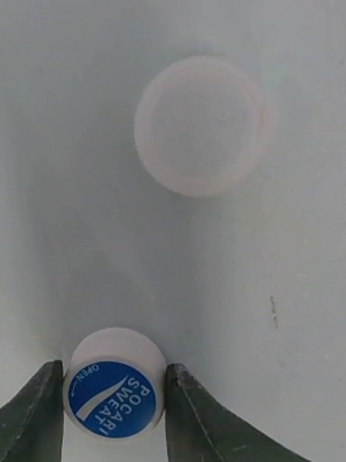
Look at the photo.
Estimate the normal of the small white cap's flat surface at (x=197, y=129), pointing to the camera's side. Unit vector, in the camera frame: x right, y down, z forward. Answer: x=-0.09, y=0.19, z=-0.98
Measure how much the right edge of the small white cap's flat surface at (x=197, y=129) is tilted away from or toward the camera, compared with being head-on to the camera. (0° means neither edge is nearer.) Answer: Toward the camera by 3°
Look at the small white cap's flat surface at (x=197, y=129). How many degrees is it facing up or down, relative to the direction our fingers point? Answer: Up by 31°
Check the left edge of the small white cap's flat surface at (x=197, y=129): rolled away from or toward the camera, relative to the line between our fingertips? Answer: Away from the camera
